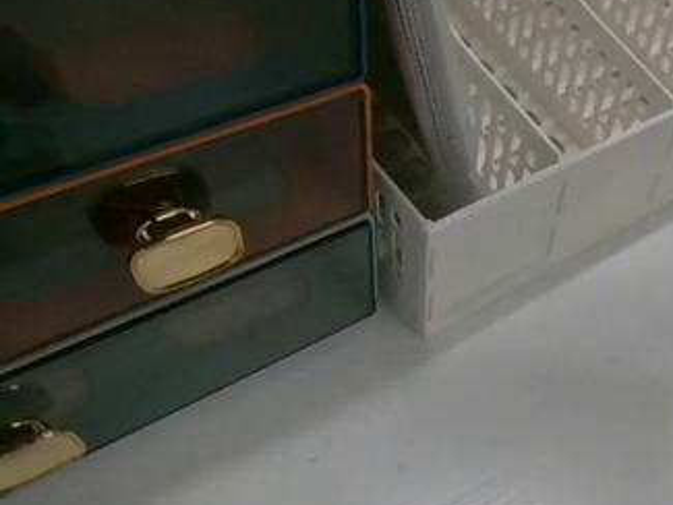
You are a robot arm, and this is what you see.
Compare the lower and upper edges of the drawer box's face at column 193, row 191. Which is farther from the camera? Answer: lower
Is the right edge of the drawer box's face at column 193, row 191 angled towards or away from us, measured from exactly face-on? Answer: away
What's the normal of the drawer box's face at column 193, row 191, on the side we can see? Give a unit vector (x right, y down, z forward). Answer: x=0.51, y=0.68, z=-0.54
